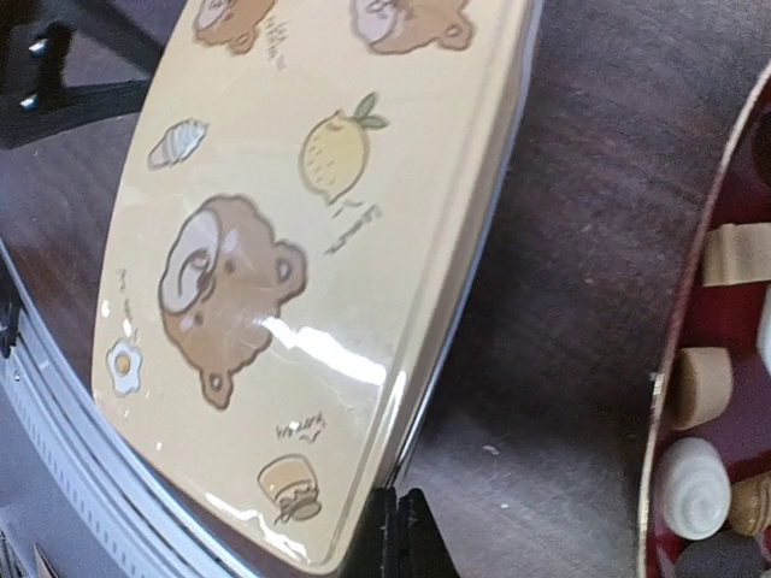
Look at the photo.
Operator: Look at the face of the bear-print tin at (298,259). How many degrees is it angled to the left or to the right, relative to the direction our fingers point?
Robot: left by 20°
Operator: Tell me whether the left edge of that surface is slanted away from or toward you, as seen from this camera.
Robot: away
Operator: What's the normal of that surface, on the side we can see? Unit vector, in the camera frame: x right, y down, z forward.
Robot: (-0.34, 0.02, -0.94)
